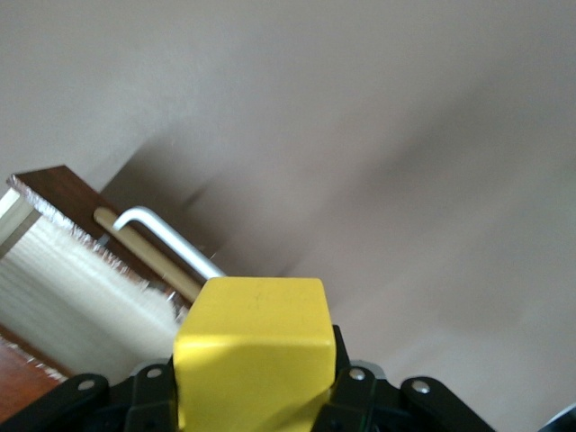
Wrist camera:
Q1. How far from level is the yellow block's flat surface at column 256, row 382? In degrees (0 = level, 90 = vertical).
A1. 5°

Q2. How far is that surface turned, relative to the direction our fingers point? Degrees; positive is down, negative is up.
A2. 6

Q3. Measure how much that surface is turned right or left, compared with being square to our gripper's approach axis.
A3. 2° left

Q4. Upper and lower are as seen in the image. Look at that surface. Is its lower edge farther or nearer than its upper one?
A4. Farther

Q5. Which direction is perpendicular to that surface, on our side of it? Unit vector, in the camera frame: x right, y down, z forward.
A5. (-0.02, 0.22, -0.97)

